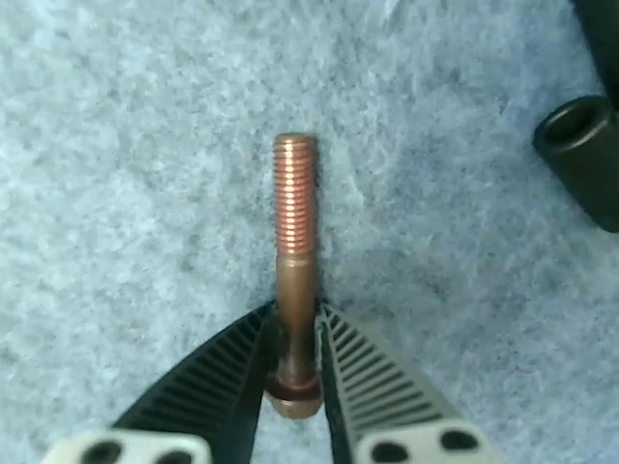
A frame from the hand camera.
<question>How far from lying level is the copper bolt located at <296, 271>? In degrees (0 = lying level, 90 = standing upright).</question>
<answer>7°</answer>
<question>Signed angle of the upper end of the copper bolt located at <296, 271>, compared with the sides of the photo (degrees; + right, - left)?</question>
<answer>-1</answer>
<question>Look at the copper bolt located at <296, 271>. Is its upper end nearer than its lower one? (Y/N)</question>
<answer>Y</answer>
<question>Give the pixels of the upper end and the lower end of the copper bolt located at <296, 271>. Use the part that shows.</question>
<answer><294, 133> and <298, 418></answer>
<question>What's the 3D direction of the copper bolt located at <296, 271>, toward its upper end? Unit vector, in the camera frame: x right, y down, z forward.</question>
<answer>[0.00, -0.95, -0.32]</answer>
